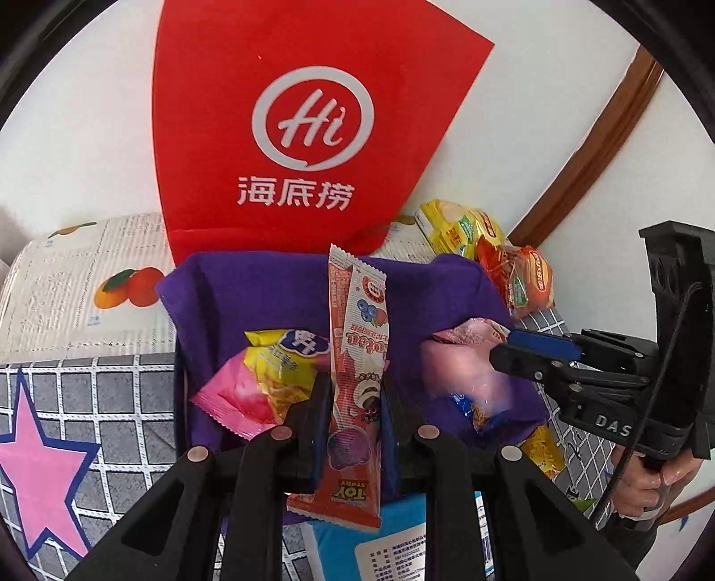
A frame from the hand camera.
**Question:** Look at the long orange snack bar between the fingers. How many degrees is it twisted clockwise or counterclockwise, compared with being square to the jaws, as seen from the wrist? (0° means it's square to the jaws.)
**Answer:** 2 deg clockwise

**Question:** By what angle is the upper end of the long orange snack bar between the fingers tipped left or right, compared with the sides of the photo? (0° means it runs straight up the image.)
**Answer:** 2 deg right

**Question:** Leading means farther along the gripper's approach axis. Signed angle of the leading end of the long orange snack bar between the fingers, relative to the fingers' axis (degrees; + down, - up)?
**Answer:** -54

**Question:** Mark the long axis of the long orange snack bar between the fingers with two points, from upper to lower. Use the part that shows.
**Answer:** (358,246) and (350,531)

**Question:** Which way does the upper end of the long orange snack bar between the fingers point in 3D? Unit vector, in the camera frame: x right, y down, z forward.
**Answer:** (0.02, -0.91, 0.42)

